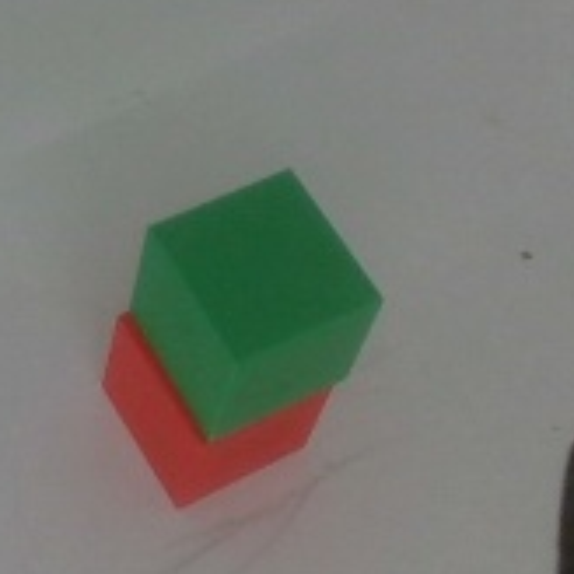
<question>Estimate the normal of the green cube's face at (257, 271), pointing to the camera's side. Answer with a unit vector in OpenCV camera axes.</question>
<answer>(0.20, -0.38, -0.91)</answer>
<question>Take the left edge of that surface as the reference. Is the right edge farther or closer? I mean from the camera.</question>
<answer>Farther.</answer>
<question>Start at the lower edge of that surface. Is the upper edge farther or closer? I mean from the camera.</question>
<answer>Farther.</answer>
